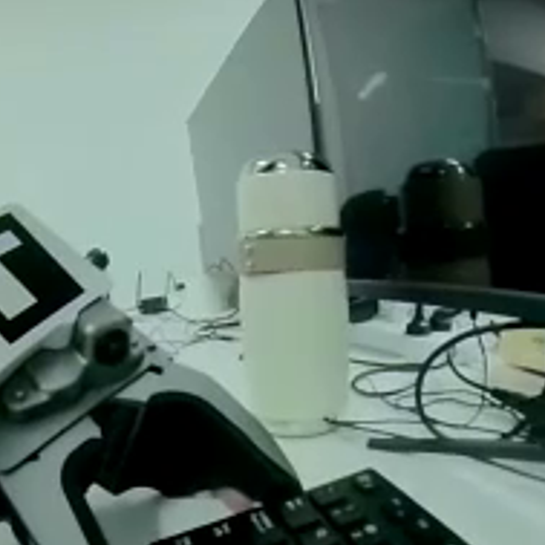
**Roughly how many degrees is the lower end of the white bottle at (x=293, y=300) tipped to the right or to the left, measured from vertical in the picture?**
To the right by 1°

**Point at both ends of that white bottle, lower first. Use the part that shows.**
(x=293, y=436) and (x=289, y=154)

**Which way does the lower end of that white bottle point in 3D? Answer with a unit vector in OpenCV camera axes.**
(0.03, 1.00, 0.04)

